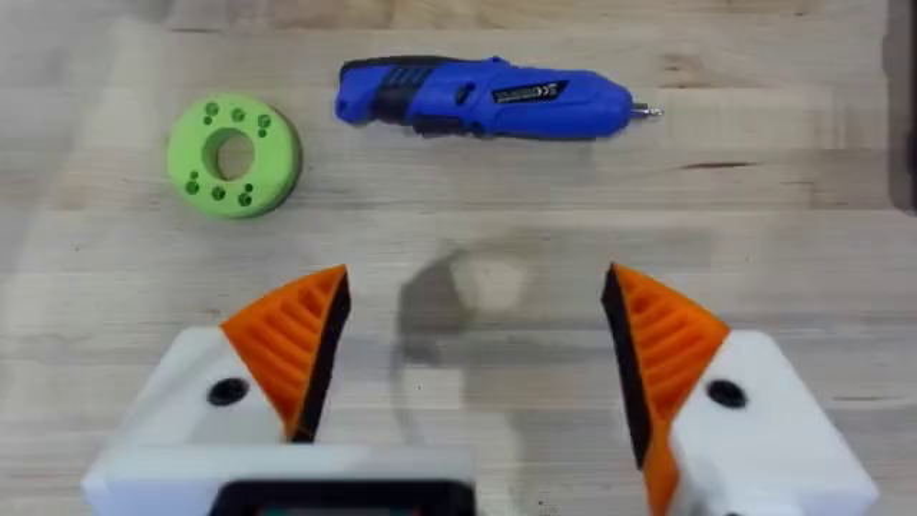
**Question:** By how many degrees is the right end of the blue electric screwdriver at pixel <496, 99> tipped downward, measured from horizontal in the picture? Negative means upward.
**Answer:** 5

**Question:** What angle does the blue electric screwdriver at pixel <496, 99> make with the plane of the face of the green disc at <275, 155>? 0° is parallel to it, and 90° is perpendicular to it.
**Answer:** 1°

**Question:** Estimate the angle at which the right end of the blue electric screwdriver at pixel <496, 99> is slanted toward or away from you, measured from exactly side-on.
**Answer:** 0°

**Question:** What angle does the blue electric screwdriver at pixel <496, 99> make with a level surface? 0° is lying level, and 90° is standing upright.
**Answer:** 1°

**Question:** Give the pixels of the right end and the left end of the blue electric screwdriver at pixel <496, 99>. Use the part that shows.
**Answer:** <661, 113> and <336, 86>

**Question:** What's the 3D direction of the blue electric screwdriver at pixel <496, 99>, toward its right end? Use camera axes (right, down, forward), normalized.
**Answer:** (0.99, 0.09, -0.04)

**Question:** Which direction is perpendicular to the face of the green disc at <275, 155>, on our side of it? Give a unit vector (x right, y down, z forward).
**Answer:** (-0.03, -0.02, -1.00)

